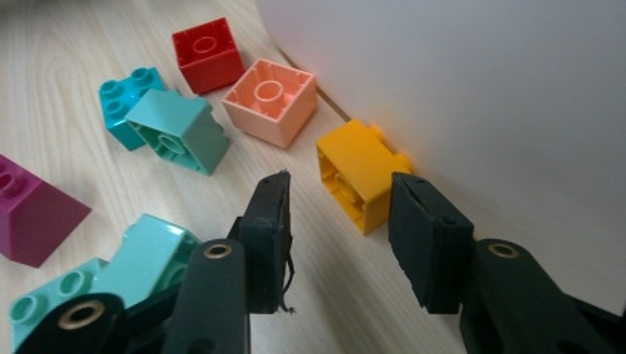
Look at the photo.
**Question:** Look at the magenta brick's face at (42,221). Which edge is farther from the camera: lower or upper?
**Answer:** The lower edge

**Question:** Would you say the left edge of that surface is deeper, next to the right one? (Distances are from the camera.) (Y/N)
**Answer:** N

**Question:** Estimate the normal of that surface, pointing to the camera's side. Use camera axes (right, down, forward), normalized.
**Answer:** x=0.87, y=0.37, z=-0.34

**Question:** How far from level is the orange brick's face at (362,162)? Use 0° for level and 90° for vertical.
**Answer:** 2 degrees

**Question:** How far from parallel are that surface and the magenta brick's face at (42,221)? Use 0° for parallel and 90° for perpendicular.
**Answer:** 89 degrees

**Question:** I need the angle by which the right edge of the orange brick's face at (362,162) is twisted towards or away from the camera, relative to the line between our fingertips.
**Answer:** Towards the camera by 5 degrees

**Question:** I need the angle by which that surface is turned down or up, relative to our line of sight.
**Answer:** Up by 34 degrees

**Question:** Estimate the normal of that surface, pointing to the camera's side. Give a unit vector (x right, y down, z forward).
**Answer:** x=-0.08, y=-0.53, z=-0.85

